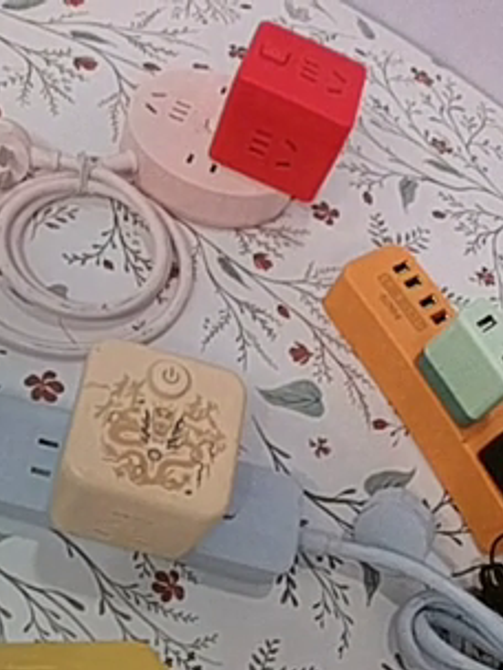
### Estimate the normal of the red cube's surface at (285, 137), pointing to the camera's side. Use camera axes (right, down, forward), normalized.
x=-0.29, y=0.76, z=-0.59

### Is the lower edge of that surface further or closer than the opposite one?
further

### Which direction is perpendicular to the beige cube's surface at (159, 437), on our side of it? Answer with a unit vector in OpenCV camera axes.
x=0.31, y=-0.50, z=-0.81

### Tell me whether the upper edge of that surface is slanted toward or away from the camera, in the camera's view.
away

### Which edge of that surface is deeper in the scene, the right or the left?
right

